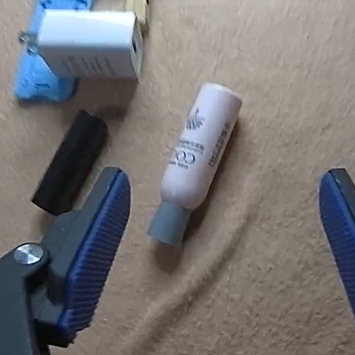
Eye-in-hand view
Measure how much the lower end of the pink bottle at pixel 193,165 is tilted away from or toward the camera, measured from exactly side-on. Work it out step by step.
Ends: lower 161,244; upper 225,86
Axis, upper to lower (right, down, forward): (-0.38, 0.93, -0.03)
Result: 5° toward the camera
